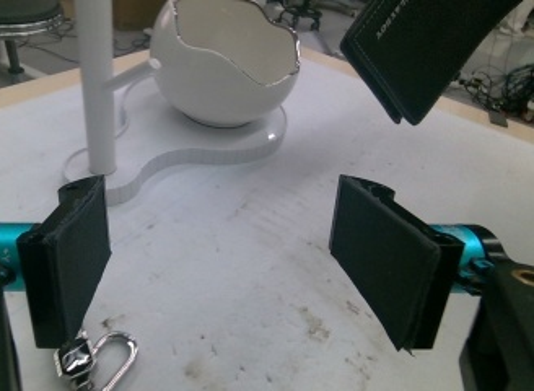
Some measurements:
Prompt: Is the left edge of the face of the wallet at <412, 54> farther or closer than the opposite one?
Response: closer

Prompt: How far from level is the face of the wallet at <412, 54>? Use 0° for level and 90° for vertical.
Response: 70 degrees

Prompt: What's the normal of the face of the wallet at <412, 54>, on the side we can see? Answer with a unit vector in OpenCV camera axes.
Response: [0.26, 0.36, -0.89]

